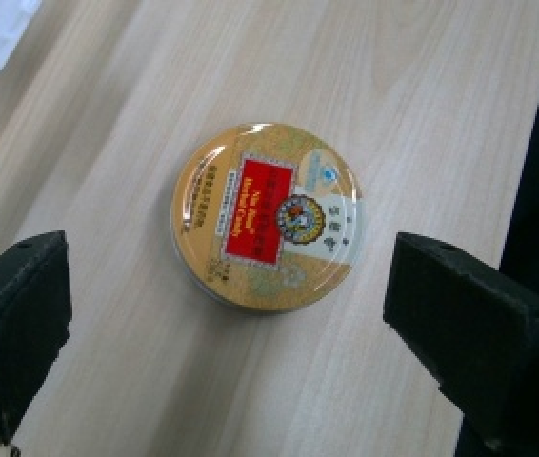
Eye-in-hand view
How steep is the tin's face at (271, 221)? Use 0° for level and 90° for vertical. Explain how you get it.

Normal (right, down, forward): x=0.19, y=-0.22, z=-0.96
Up: x=0.20, y=-0.22, z=-0.96
Result: 0°

